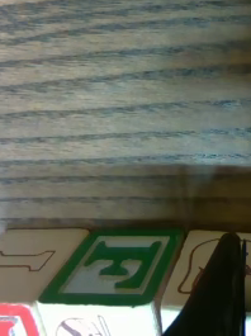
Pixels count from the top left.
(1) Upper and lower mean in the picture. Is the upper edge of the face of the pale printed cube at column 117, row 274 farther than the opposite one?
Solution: yes
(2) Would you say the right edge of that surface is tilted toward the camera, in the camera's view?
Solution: yes
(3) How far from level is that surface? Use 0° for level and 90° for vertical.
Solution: 88°
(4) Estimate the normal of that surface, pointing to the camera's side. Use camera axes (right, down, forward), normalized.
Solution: (-0.19, -0.90, -0.40)
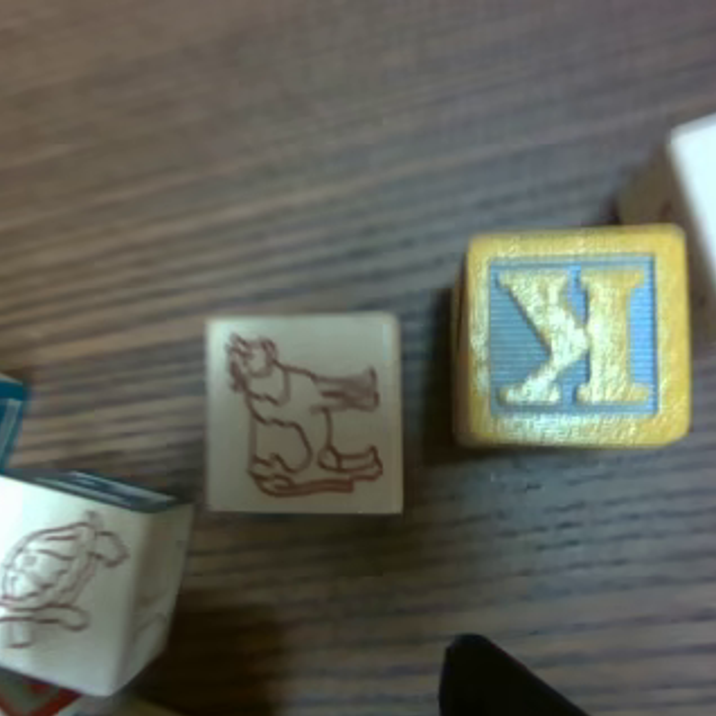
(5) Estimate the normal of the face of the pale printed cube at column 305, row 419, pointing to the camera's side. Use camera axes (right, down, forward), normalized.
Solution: (-0.06, -0.12, -0.99)
